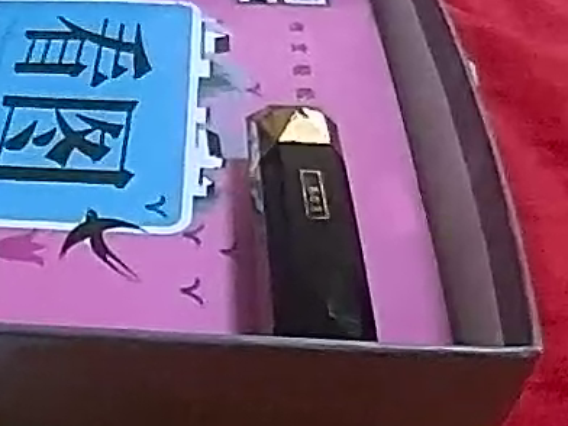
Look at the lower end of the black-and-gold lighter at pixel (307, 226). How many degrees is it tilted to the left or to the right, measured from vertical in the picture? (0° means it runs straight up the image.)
To the right by 9°.
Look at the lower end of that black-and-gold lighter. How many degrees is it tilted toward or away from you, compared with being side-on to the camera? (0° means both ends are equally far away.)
Toward me by 47°.
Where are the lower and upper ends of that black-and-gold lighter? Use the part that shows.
(324, 347) and (286, 105)
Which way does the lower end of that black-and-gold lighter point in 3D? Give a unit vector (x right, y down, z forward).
[0.09, 0.68, -0.73]
